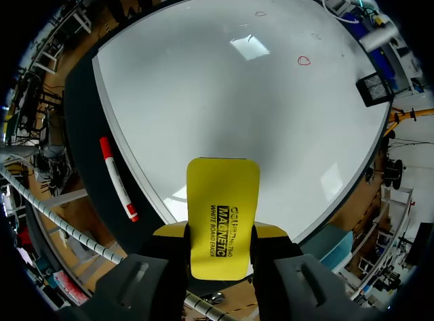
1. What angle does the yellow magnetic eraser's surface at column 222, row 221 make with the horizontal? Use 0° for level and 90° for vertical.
4 deg
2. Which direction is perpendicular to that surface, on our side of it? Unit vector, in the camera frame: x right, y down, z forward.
x=-0.02, y=-0.01, z=-1.00
